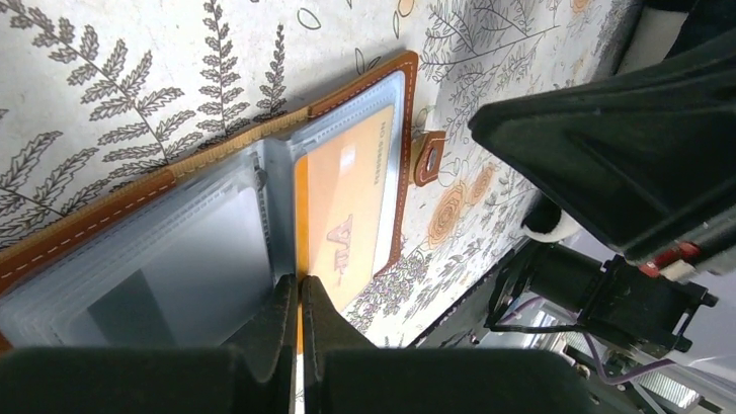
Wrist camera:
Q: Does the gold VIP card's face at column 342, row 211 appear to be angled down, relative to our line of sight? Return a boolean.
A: True
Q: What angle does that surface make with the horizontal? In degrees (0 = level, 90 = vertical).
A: 6 degrees.
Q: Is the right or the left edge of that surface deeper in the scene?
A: The right edge.
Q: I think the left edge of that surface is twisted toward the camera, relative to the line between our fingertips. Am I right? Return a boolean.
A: True
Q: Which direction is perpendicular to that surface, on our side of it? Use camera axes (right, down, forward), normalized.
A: (0.84, 0.35, -0.41)
